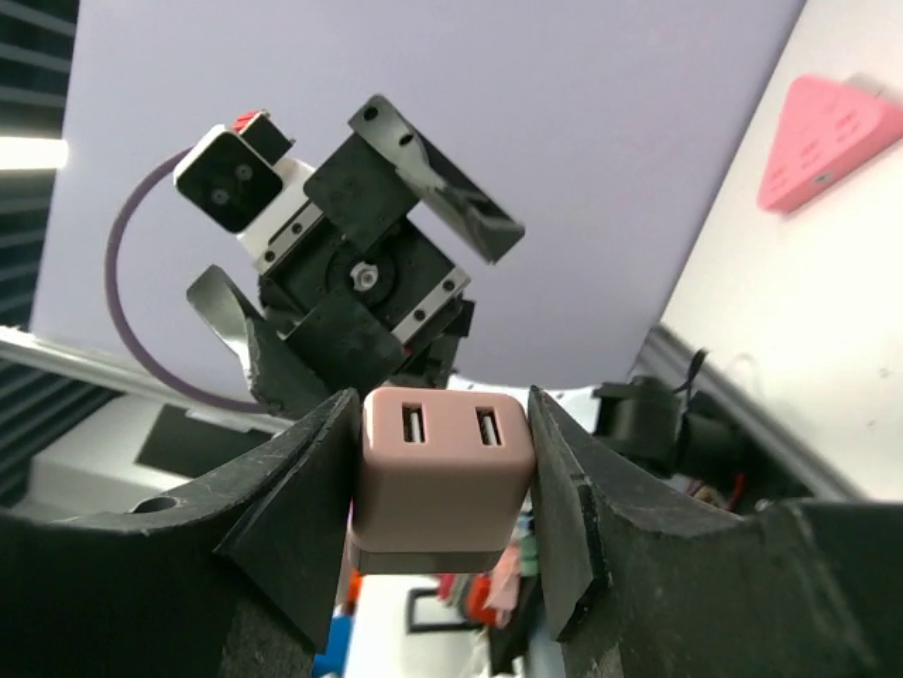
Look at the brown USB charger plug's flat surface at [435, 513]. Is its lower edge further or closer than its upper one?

Further

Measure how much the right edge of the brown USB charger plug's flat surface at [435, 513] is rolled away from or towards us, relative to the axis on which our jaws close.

Away from us by 8 deg

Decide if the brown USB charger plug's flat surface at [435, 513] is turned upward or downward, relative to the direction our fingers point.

Upward

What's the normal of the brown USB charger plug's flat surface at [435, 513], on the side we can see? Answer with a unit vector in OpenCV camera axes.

[0.11, 0.54, -0.84]

